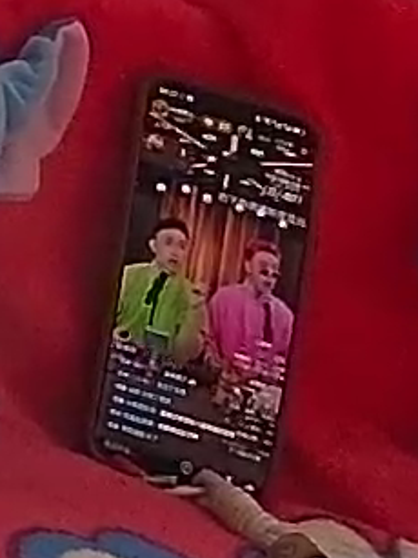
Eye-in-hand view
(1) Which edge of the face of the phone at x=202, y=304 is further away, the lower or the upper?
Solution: the upper edge
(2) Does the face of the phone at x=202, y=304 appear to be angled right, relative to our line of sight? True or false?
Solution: true
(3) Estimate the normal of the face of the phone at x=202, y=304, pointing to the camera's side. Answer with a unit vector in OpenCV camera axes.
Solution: (0.17, -0.22, -0.96)
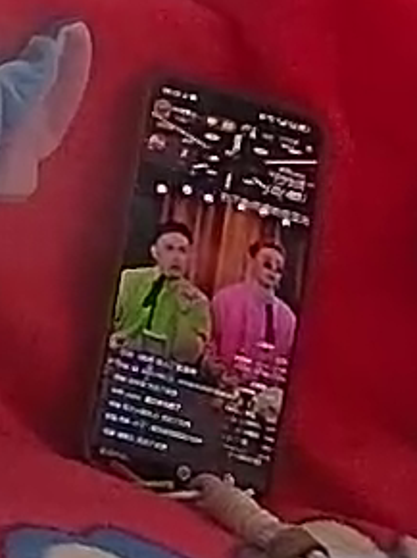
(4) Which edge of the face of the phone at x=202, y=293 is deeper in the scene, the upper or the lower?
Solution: the upper edge
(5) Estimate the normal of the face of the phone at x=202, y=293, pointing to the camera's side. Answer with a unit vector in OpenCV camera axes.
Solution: (0.16, -0.25, -0.96)
